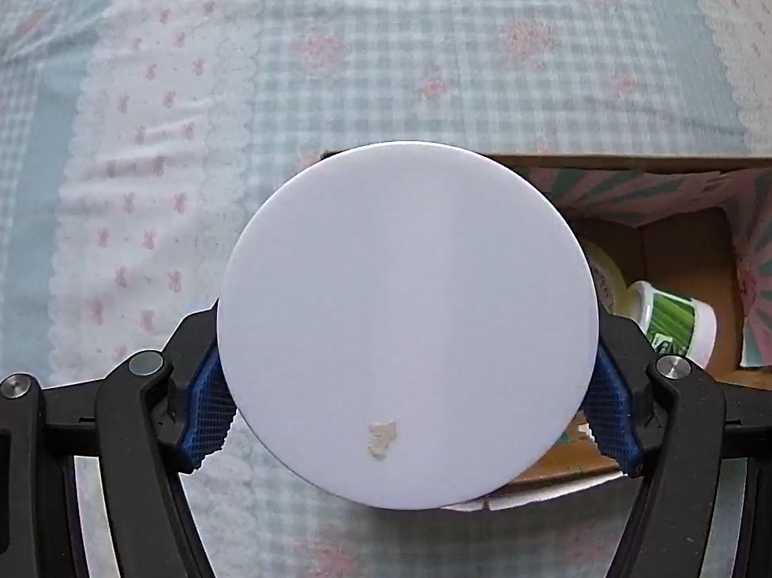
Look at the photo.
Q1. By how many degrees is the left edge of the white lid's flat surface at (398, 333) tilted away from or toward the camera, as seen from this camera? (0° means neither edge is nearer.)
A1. Away by 2°

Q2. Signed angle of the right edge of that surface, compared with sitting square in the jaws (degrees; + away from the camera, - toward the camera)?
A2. -1

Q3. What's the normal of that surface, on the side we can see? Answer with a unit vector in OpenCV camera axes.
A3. (-0.05, -0.02, -1.00)

